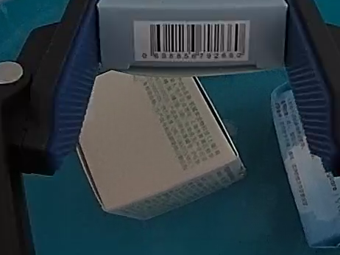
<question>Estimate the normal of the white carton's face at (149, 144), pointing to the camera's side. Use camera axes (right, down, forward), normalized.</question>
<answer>x=-0.21, y=-0.22, z=-0.95</answer>
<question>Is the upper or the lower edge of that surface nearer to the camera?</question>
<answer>lower</answer>
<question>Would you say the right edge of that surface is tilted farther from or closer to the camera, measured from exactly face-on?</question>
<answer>closer</answer>
